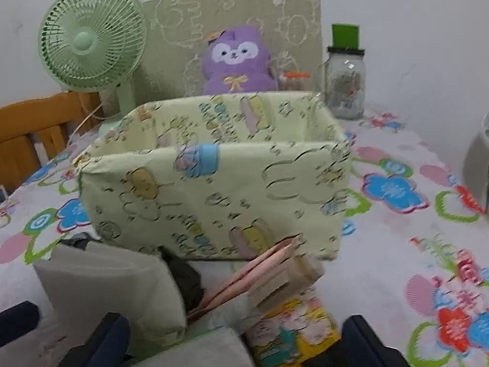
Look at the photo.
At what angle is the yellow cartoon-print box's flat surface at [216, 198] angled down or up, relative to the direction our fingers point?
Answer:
27° down.
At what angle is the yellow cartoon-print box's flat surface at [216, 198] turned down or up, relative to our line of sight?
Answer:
34° down.
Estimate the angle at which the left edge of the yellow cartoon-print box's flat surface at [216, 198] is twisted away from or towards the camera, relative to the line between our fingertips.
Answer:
3° away.
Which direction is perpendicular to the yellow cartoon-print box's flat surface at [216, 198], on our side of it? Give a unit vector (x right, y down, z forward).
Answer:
(-0.03, 0.52, -0.85)
